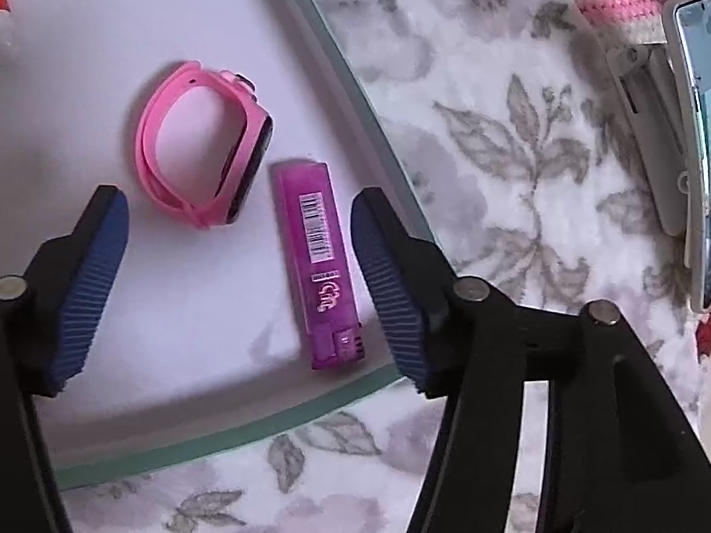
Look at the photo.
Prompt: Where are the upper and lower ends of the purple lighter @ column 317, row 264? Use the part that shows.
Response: column 296, row 158 and column 337, row 369

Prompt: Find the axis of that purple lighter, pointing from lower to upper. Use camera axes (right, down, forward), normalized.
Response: x=-0.22, y=-0.98, z=-0.01

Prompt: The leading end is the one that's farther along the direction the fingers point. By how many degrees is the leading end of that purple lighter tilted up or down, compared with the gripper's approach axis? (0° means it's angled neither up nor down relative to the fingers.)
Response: Up by 49°

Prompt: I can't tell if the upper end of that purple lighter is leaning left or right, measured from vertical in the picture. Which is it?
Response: Left

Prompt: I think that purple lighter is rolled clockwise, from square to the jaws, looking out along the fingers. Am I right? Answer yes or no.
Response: No

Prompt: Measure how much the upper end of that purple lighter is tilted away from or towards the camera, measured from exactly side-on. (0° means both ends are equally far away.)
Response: Away by 1°

